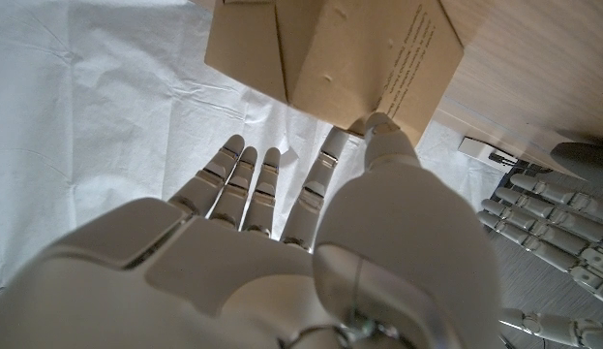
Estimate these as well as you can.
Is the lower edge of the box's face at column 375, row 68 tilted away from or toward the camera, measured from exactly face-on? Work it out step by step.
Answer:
Normal (right, down, forward): [0.47, 0.44, -0.76]
Result: away
